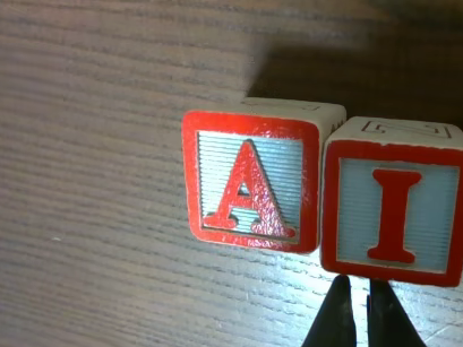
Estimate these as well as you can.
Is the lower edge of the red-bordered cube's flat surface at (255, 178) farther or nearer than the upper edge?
farther
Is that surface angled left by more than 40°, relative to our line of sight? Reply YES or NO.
NO
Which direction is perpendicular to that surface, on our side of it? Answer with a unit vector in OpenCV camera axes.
x=-0.46, y=0.30, z=-0.84
